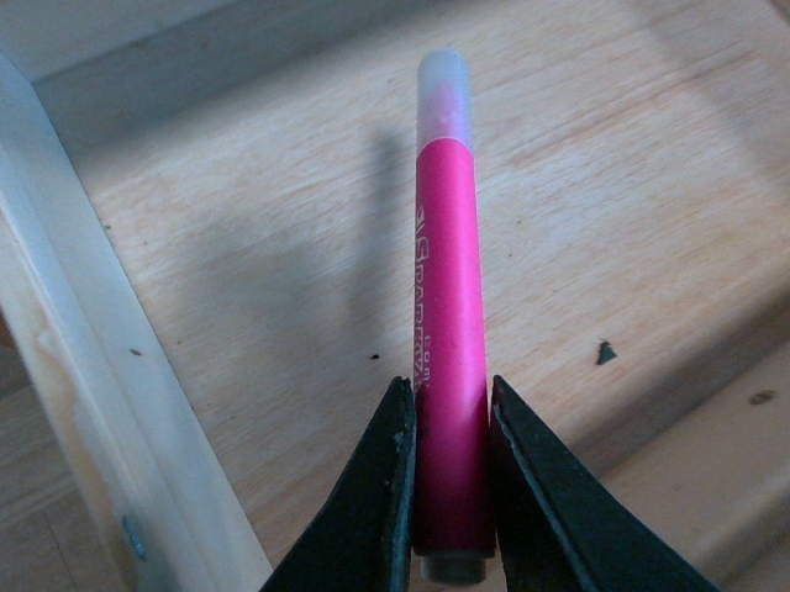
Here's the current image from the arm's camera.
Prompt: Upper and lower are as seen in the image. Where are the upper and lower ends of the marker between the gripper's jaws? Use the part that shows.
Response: (442, 48) and (454, 584)

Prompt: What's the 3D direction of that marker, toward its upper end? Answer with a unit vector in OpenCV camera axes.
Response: [0.04, -0.86, 0.51]

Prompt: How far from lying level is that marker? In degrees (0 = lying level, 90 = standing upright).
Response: 15 degrees

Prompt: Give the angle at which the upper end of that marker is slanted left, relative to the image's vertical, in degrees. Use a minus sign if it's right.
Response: 1

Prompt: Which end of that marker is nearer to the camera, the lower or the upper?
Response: The lower end

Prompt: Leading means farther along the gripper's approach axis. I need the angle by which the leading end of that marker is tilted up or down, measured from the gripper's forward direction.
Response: 30 degrees up

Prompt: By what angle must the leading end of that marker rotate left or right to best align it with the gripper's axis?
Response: Turn it 2 degrees left

